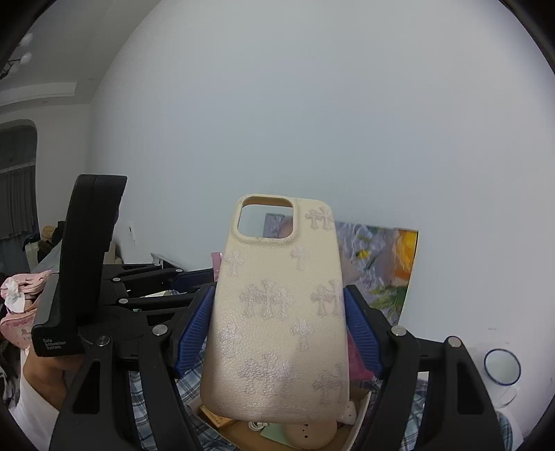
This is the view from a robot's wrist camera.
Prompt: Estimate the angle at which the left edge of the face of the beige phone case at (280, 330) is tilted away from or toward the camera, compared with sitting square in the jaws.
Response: 2° toward the camera

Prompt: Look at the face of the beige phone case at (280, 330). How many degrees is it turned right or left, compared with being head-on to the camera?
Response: 4° right

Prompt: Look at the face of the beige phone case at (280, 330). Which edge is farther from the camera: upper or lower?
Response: The upper edge

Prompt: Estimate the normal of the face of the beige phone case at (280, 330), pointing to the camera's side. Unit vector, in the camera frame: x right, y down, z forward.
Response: x=0.05, y=-0.70, z=-0.71

